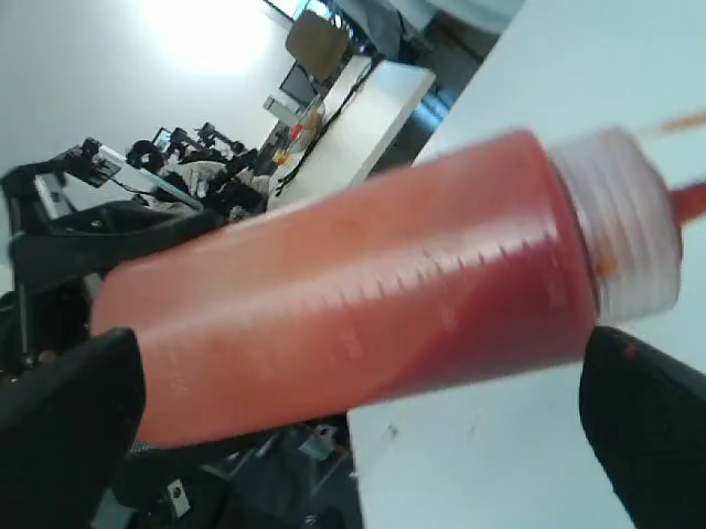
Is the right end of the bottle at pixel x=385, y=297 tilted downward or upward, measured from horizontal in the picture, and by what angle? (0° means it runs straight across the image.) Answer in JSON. {"direction": "up", "degrees": 16}
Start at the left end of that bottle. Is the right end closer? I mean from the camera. Yes
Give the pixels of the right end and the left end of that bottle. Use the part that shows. x=676, y=213 and x=104, y=380
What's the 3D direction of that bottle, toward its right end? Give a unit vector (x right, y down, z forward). (0.93, -0.29, -0.25)
